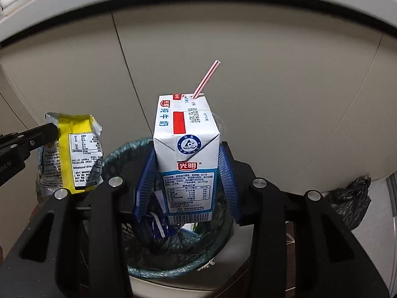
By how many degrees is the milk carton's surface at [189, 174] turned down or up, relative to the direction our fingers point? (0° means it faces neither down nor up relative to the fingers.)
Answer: 6 deg down
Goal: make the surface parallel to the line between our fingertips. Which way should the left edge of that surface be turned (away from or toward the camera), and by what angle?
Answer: turn it 5 deg away from the camera
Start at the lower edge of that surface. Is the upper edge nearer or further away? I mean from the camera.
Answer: nearer
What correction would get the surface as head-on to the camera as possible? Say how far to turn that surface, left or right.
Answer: turn it 7 deg left
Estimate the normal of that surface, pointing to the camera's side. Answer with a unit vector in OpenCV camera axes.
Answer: x=0.13, y=0.58, z=-0.80
